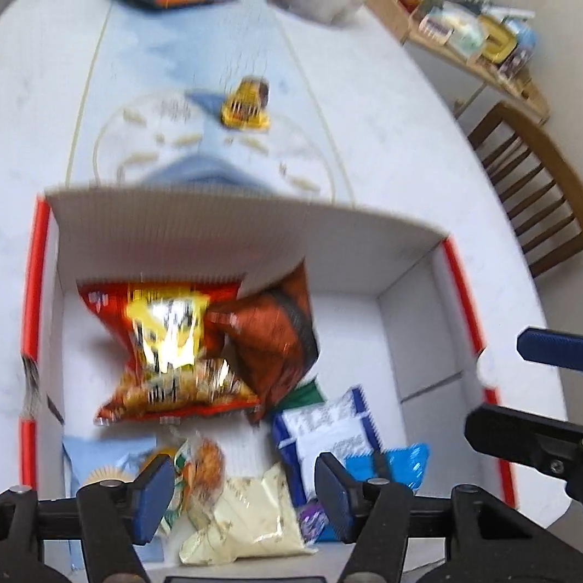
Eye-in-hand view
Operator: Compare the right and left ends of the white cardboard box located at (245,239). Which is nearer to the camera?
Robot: left
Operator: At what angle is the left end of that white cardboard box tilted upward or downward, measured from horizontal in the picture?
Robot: up by 5 deg
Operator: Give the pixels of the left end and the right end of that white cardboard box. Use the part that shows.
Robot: (44,233) and (445,266)
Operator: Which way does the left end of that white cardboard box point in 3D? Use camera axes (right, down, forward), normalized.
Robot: x=-0.90, y=-0.05, z=-0.43
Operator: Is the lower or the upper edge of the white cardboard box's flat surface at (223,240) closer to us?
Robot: upper
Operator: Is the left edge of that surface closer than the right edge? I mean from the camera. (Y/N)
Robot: Y
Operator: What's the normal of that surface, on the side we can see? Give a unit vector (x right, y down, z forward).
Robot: x=0.19, y=0.85, z=-0.49
